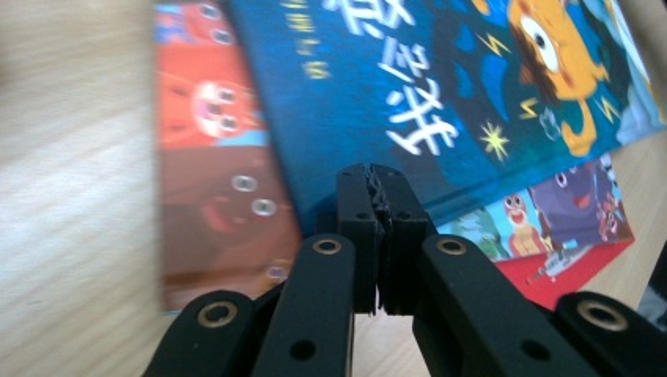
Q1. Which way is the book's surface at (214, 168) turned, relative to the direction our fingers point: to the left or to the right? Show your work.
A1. Normal (right, down, forward): (0.44, -0.21, -0.88)
Fingers: (0.00, -0.32, 0.95)
Result: right

